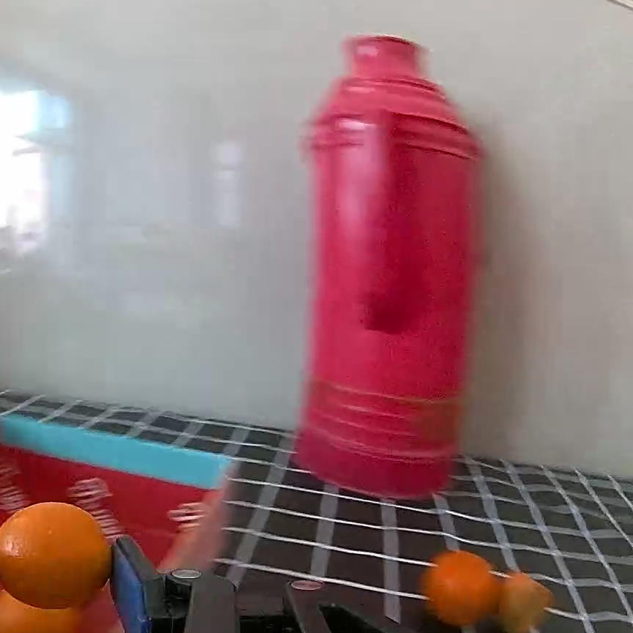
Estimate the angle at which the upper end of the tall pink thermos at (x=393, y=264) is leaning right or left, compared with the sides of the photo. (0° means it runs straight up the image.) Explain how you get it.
Ends: upper (x=374, y=35); lower (x=370, y=495)
Result: 0°.

